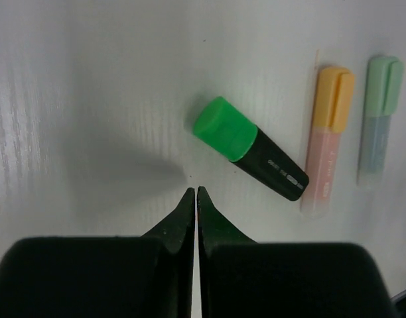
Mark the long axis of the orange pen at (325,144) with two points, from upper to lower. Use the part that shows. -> (337,67) and (313,217)
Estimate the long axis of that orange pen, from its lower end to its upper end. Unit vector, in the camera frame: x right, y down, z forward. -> (0.00, -0.94, -0.33)
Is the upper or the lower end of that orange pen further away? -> Lower.
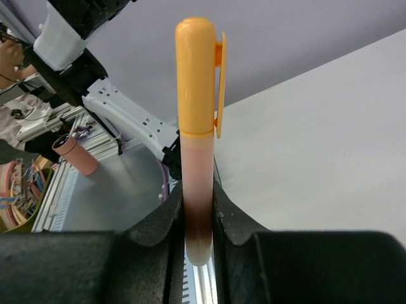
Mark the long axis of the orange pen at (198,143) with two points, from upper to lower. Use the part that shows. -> (199,17) and (197,265)
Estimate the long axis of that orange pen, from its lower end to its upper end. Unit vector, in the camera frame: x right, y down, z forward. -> (0.01, -0.87, -0.49)
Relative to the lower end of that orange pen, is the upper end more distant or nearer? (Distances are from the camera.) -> Nearer.
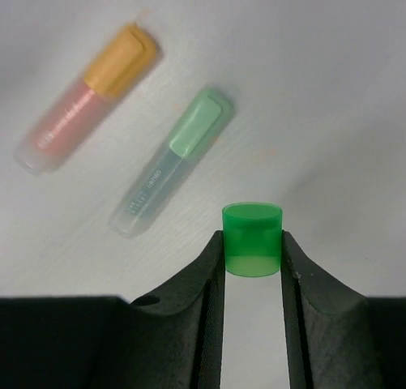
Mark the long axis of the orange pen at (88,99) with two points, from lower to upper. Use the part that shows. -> (26,170) and (147,33)
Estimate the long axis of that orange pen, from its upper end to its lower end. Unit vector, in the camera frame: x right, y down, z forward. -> (-0.69, 0.63, 0.36)
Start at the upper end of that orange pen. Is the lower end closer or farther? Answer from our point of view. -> Farther.
